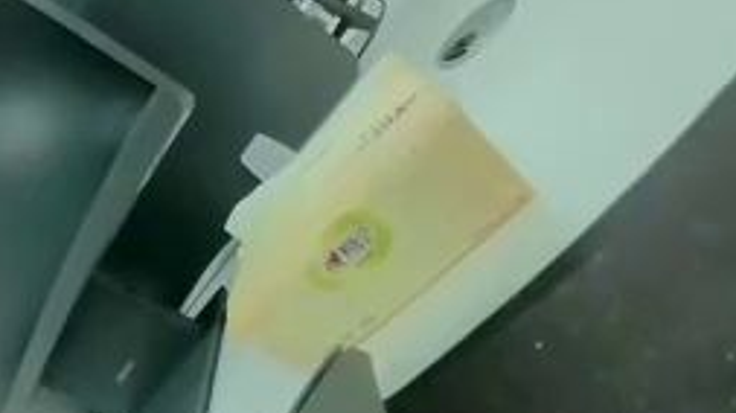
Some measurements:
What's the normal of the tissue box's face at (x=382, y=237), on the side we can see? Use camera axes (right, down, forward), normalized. x=0.12, y=0.43, z=-0.89
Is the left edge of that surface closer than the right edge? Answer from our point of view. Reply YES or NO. YES
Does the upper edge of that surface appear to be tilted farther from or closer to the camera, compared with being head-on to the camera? closer
